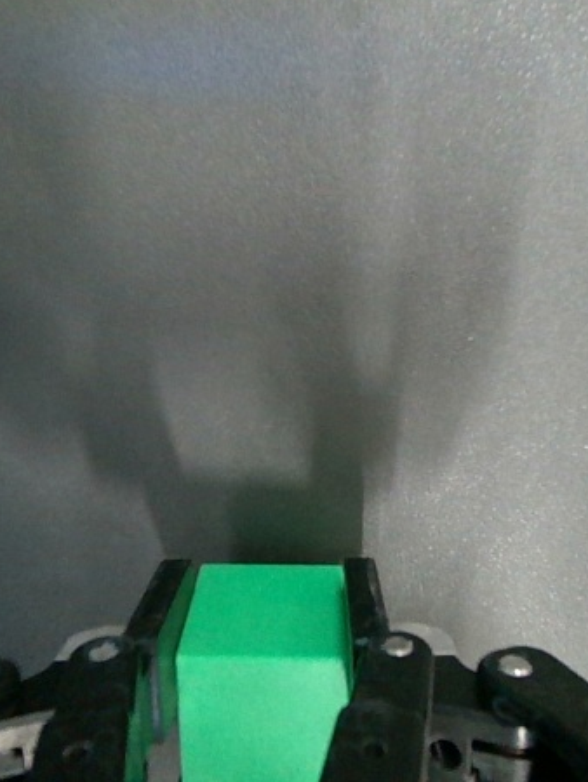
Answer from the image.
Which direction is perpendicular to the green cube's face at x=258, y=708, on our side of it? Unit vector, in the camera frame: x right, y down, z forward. [-0.04, 0.21, -0.98]
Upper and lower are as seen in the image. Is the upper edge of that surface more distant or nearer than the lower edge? Nearer
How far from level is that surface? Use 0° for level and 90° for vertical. 8 degrees
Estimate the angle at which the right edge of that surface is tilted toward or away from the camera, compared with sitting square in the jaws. 1 degree toward
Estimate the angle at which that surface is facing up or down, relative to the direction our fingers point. 6 degrees down
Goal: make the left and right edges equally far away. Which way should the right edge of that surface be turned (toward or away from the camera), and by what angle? Turn it 6 degrees away from the camera
